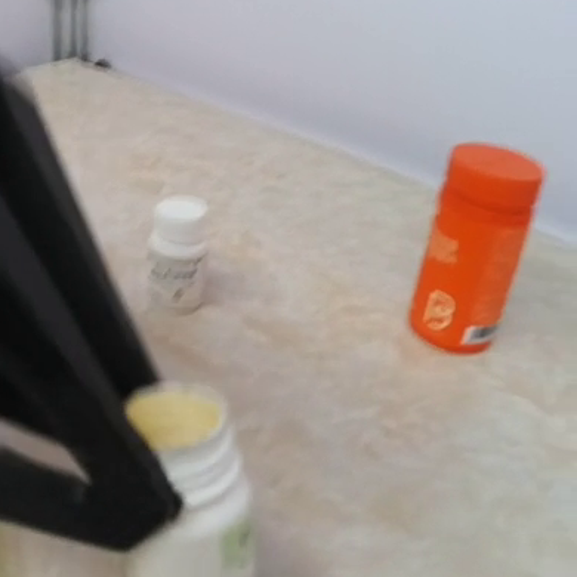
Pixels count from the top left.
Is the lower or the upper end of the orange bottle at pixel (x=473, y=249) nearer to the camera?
The upper end

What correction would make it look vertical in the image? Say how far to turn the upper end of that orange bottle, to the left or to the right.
Turn it 16° to the left

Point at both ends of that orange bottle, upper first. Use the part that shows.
(x=499, y=148) and (x=444, y=348)

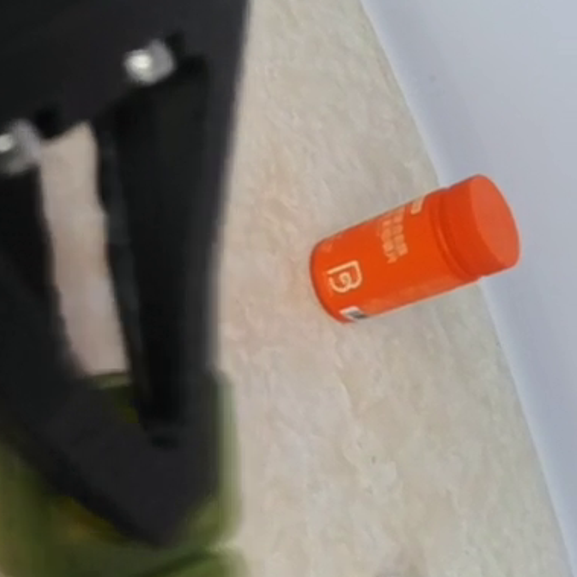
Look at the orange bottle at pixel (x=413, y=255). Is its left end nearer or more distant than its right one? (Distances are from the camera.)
More distant

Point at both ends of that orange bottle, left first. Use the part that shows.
(x=318, y=297) and (x=511, y=212)

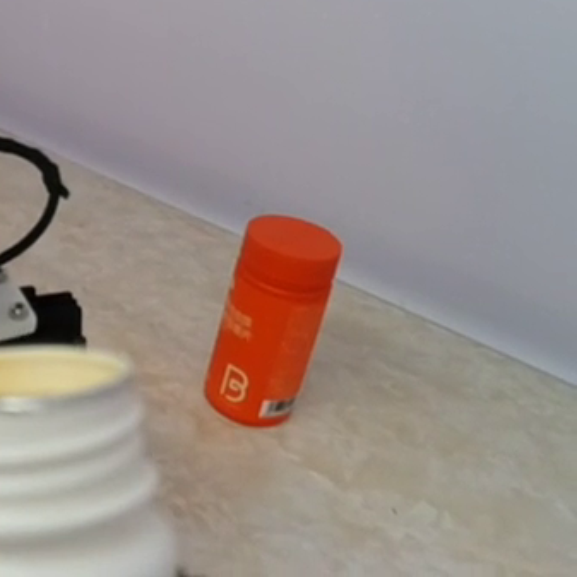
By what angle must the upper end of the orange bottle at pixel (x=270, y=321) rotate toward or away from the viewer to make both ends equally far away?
Turn it 28° away from the viewer

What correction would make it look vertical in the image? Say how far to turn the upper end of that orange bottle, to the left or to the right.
Turn it 17° to the left

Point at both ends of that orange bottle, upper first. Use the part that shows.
(x=300, y=220) and (x=239, y=422)

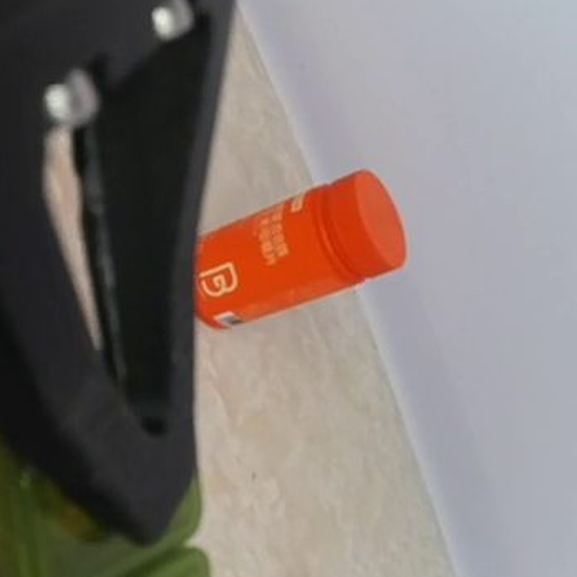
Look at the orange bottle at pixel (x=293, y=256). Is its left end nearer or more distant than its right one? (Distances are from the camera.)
More distant

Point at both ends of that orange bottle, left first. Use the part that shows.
(x=190, y=299) and (x=398, y=212)

